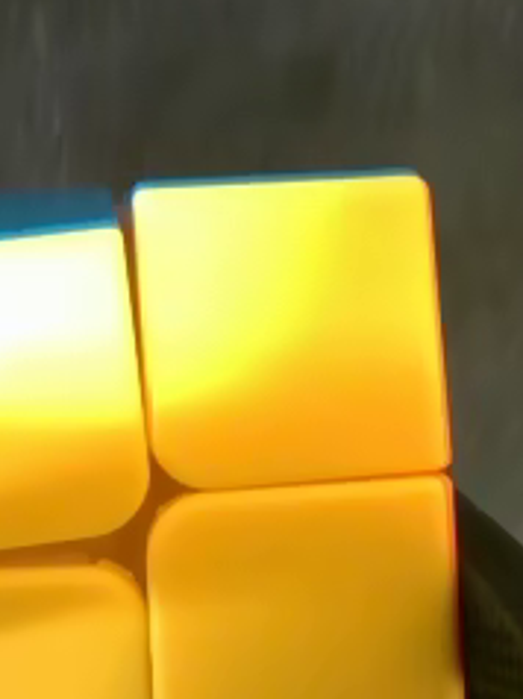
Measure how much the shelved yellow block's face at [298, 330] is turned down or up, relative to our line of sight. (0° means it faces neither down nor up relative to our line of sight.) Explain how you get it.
Normal (right, down, forward): (0.17, 0.09, -0.98)
Result: 4 degrees down
